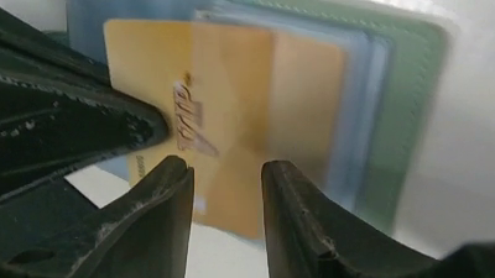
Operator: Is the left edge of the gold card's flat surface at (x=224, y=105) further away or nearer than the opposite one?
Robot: Further away.
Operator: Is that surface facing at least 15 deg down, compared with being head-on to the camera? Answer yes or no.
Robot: Yes.
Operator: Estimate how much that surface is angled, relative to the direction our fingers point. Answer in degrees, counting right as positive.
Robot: -15
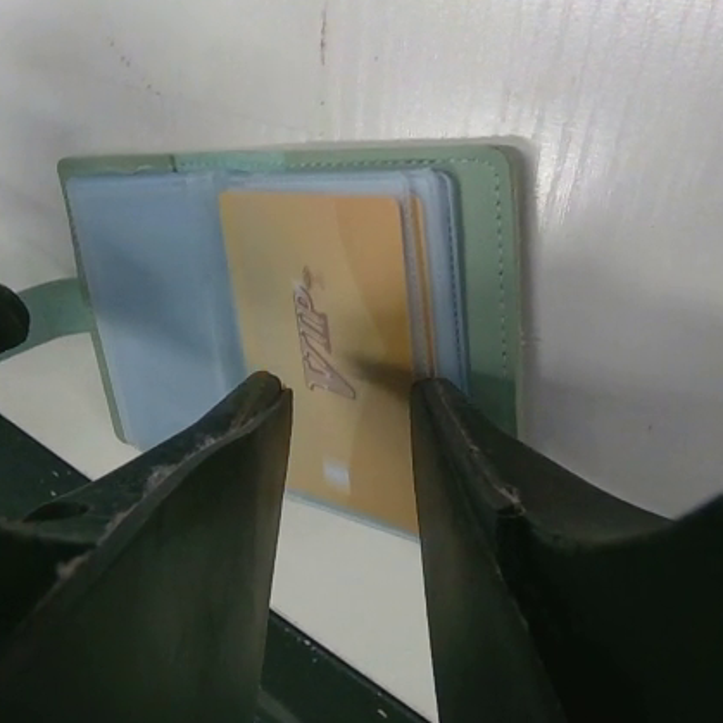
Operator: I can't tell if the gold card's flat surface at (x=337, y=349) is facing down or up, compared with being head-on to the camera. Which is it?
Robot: Down.
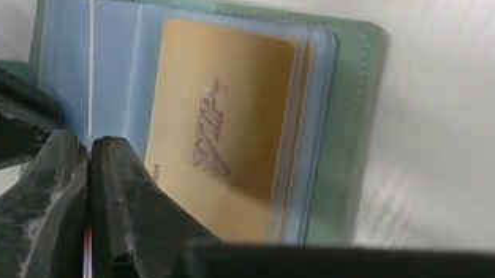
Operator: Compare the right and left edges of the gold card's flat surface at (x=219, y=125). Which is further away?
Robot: The left edge.
